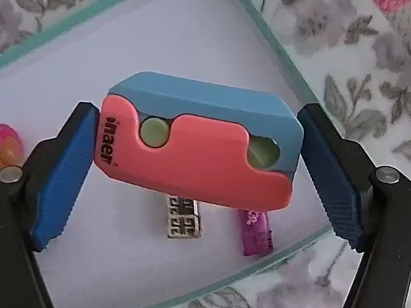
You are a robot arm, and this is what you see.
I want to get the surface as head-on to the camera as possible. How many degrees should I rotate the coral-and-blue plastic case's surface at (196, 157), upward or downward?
Turn it up by 9 deg
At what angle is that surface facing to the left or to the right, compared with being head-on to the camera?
Left by 7 deg
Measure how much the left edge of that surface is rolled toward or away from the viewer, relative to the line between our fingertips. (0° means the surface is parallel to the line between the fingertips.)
Away by 7 deg
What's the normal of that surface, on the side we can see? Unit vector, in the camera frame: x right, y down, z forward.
[-0.09, 0.15, -0.98]
